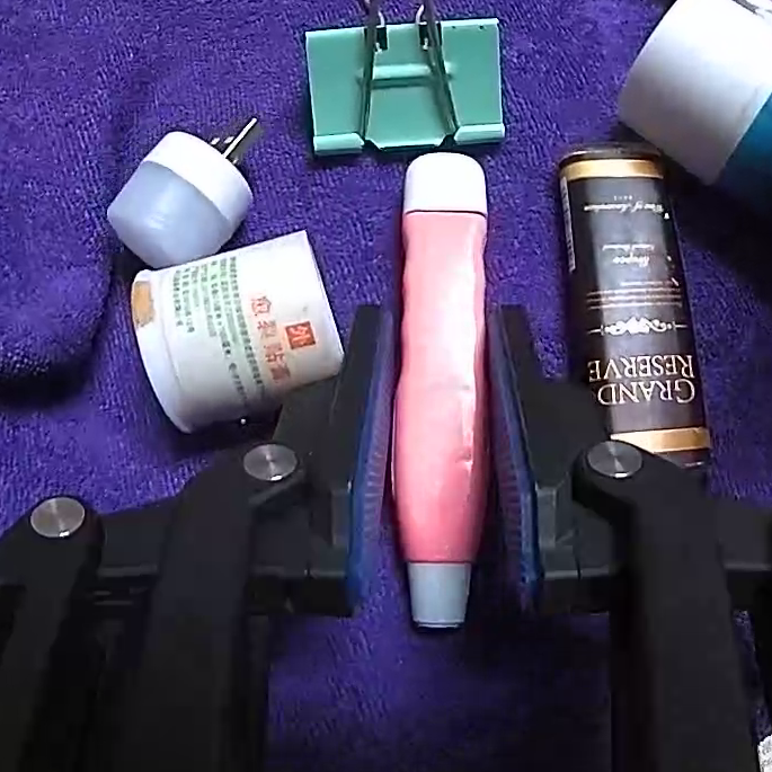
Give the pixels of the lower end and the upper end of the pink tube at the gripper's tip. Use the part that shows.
(435, 627) and (447, 153)
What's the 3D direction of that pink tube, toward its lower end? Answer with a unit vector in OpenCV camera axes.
(-0.05, 0.98, -0.21)
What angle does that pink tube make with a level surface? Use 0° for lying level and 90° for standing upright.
2°
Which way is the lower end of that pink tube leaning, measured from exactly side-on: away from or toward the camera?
Toward
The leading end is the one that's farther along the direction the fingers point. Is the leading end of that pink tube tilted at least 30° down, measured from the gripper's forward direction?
No
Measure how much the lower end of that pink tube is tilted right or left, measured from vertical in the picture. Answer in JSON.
{"direction": "left", "degrees": 1}
